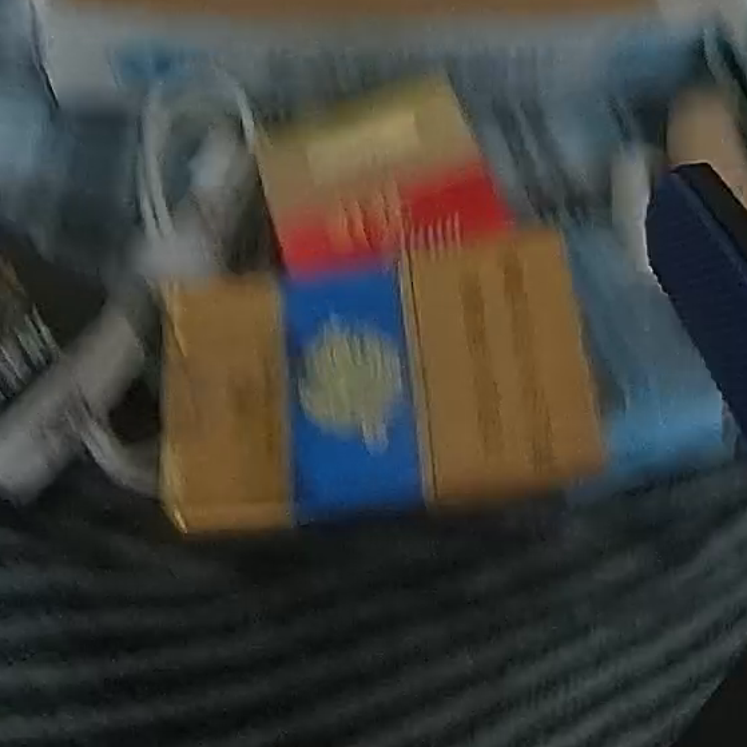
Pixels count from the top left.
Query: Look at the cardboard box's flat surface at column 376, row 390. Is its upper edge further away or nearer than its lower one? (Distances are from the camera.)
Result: Further away.
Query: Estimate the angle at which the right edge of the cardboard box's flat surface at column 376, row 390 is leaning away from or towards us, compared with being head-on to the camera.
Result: Towards by 6 degrees.
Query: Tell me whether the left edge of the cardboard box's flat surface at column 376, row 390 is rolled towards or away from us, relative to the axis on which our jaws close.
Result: Away.
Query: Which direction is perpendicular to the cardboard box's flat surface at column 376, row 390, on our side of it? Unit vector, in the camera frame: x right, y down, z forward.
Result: x=-0.10, y=-0.26, z=-0.96
